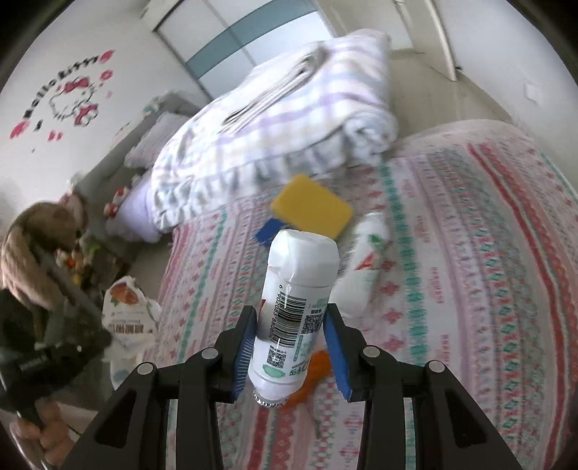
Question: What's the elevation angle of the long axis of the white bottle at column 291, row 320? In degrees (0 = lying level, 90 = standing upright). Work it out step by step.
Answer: Ends: upper column 310, row 230; lower column 270, row 408
Axis, lower to upper (right, down, forward): x=0.19, y=-0.98, z=-0.11
Up: x=-0.46, y=-0.59, z=-0.66
Result: 35°

